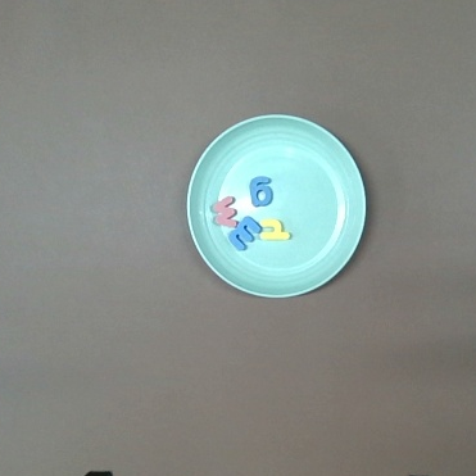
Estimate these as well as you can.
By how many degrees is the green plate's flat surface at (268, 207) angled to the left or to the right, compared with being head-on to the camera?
6° to the left.

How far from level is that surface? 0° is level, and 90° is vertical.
1°.

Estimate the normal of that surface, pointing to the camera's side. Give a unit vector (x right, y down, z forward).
[-0.17, 0.01, -0.99]

